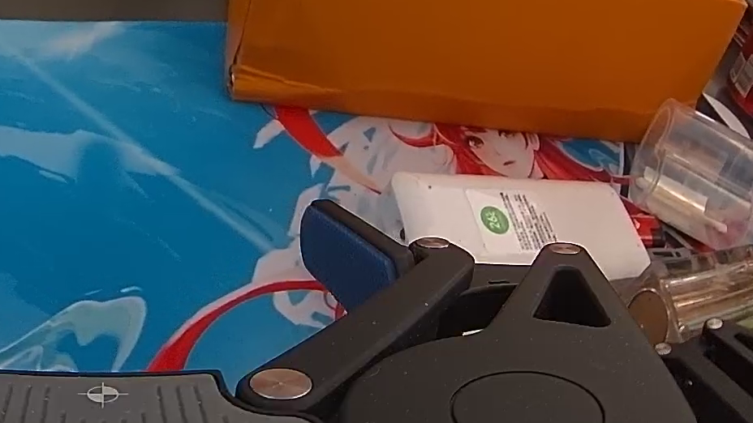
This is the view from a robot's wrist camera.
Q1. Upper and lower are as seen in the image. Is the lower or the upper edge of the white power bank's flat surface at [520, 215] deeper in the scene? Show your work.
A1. Normal (right, down, forward): [0.40, -0.60, -0.69]
Result: upper

